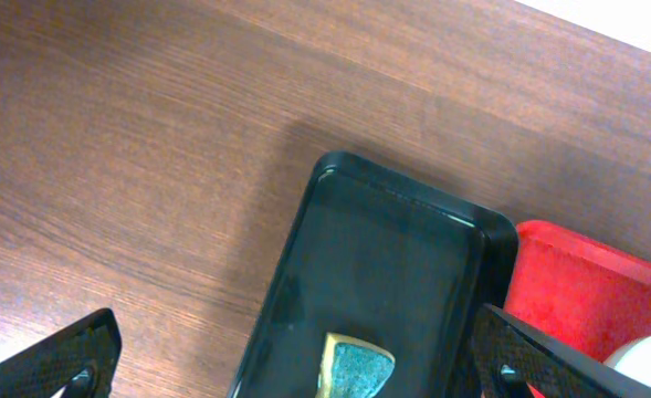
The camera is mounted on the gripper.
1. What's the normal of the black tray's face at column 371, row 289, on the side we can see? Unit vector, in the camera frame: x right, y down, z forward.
[0.17, -0.19, -0.97]
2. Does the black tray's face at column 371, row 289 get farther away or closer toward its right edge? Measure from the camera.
Farther away
